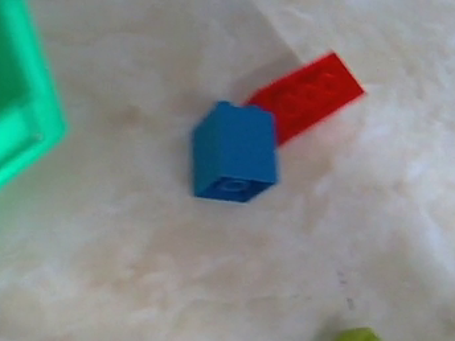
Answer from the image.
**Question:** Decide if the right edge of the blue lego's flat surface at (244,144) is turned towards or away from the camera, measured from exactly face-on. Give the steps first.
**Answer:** Normal (right, down, forward): x=0.43, y=-0.38, z=-0.82
Result: Away

